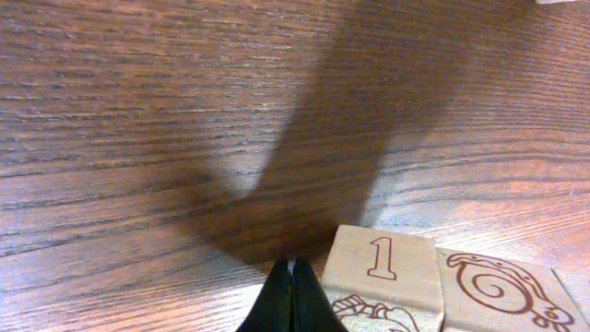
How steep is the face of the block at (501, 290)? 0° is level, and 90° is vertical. 87 deg
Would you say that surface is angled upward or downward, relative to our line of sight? Up
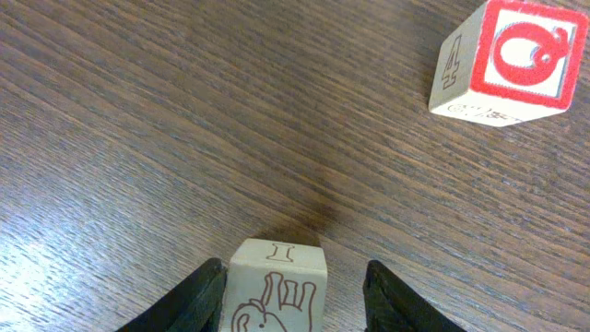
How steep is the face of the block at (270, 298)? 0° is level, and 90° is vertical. 10 deg
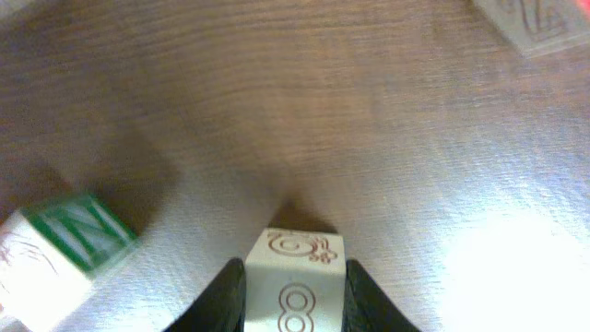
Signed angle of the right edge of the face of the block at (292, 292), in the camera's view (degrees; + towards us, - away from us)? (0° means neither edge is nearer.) -1
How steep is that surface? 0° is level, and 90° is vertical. 11 deg
